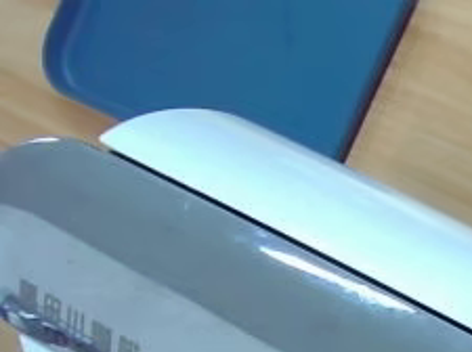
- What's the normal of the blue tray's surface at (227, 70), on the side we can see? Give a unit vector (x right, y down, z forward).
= x=-0.63, y=-0.35, z=-0.69
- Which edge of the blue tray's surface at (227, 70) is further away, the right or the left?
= the left edge
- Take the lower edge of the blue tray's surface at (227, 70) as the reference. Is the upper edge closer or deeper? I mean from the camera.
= deeper
